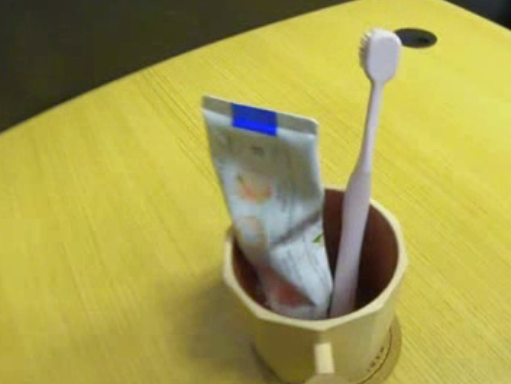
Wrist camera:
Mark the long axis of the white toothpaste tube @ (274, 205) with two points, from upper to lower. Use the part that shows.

(242, 88) and (307, 321)

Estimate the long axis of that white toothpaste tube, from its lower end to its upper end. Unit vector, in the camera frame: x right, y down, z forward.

x=-0.22, y=-0.83, z=-0.51

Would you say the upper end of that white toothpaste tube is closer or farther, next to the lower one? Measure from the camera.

Closer.

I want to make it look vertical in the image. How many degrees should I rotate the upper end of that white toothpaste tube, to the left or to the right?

Turn it 16° to the right.

